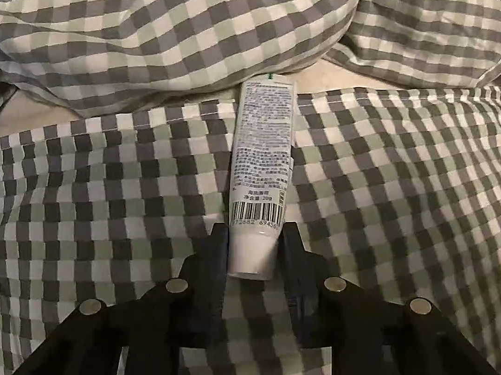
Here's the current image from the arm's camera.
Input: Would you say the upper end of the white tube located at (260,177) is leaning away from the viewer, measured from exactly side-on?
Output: yes
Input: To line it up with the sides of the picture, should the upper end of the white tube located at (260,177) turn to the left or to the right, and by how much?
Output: turn it 5° left
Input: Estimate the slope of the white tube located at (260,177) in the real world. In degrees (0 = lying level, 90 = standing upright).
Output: 2°
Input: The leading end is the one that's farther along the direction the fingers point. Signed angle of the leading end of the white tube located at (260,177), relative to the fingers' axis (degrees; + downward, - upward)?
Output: -47
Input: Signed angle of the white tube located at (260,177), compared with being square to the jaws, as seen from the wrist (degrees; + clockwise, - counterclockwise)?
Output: 8
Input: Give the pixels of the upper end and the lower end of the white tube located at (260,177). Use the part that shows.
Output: (269,74) and (250,279)
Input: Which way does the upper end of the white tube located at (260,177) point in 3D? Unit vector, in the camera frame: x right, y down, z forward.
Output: x=0.10, y=-0.92, z=0.38
